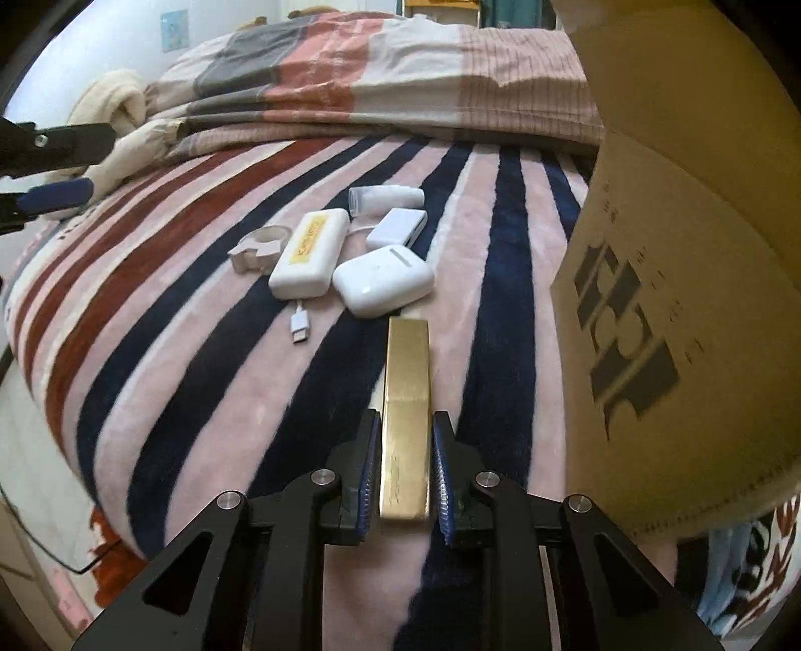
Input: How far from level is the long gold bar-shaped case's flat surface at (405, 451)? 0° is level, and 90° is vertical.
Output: 6 degrees.
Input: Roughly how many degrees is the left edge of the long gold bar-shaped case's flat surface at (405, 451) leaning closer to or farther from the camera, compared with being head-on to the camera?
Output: 1 degree closer.
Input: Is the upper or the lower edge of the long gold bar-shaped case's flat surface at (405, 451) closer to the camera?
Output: Lower.
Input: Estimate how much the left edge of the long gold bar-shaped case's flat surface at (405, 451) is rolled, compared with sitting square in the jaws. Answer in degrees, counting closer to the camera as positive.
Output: 0
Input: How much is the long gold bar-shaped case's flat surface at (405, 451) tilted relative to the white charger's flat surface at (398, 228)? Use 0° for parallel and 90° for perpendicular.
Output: 5 degrees.
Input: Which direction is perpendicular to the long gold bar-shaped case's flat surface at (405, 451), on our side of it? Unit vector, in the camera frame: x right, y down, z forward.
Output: [0.00, -0.59, -0.81]
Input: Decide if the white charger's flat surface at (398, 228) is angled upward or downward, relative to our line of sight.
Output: Up.
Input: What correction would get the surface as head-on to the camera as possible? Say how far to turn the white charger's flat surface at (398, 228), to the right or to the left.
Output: Turn it 5 degrees right.
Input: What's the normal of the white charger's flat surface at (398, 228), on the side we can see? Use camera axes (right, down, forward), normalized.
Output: [-0.04, -0.66, -0.75]
